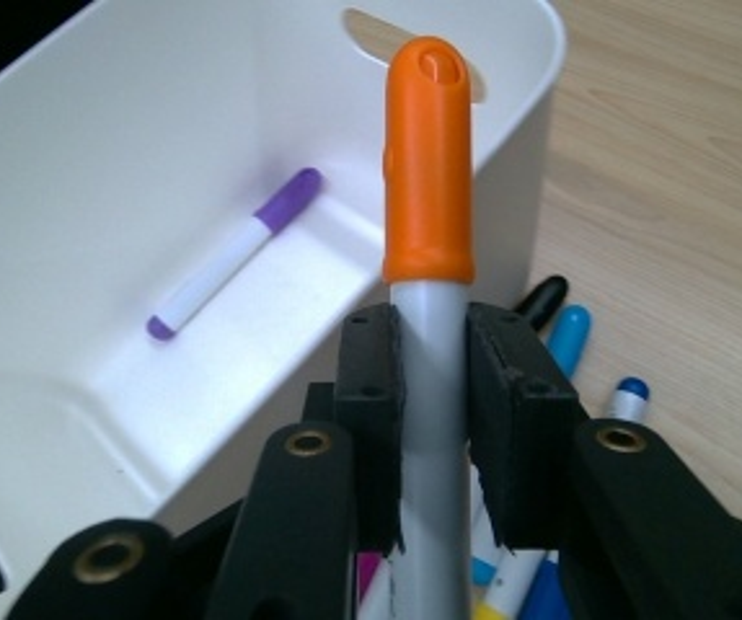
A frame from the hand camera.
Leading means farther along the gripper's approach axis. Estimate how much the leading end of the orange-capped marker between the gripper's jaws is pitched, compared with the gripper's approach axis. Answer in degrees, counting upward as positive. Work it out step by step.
Ends: upper 431,37; lower 425,283
Axis, lower to upper (right, down, forward): x=0.03, y=-1.00, z=0.06
Fingers: x=0.01, y=-0.31, z=0.95
Result: 68

